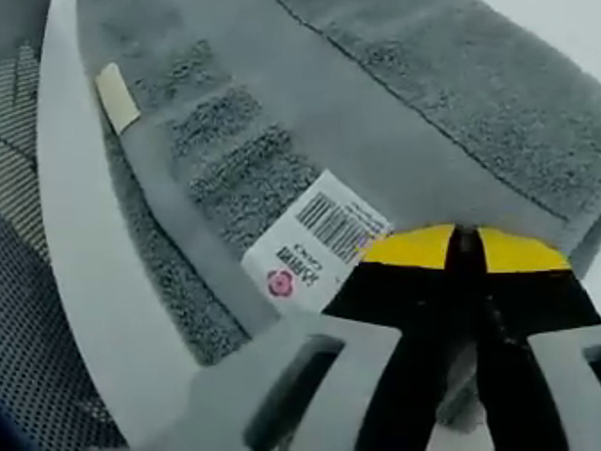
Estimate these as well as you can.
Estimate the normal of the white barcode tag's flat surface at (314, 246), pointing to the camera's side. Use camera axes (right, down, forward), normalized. [-0.21, -0.26, -0.94]
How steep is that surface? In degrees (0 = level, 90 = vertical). 2°
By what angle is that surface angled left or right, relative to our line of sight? Left by 11°
